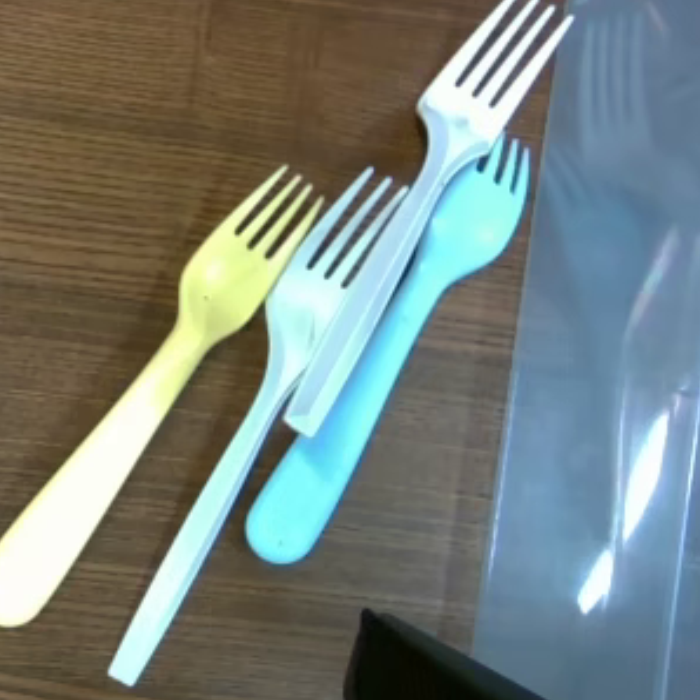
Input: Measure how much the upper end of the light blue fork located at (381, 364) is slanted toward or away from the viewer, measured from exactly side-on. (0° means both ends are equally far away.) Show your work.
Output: Ends: upper (515, 142); lower (262, 558)
Axis, lower to upper (right, down, forward): x=0.46, y=-0.83, z=0.31
Result: Away by 20 deg.
